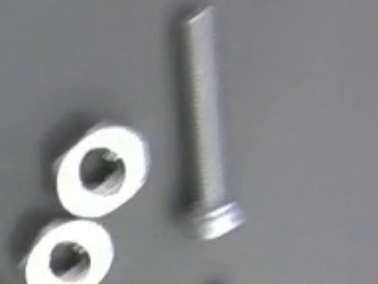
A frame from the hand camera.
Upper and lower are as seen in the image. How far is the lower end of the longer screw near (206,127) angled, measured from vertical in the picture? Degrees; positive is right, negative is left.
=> 5
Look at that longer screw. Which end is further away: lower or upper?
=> the lower end
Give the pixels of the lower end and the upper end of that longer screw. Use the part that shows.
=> (215,238) and (195,11)
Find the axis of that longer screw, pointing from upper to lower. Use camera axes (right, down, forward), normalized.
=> (0.14, 0.96, 0.26)
